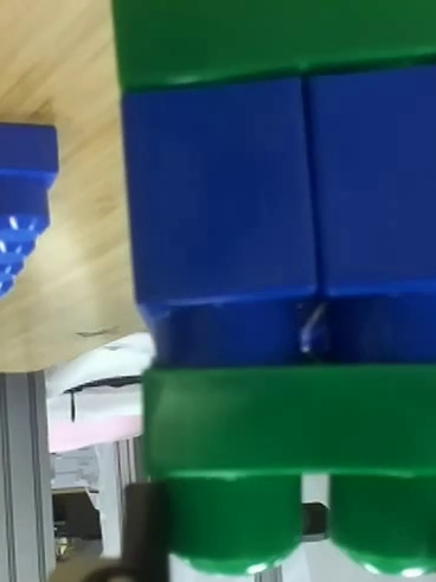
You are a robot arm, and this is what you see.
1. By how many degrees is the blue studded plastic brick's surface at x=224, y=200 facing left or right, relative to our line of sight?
Left by 1°
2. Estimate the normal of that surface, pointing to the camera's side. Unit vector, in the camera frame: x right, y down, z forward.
(-0.03, -0.07, -1.00)
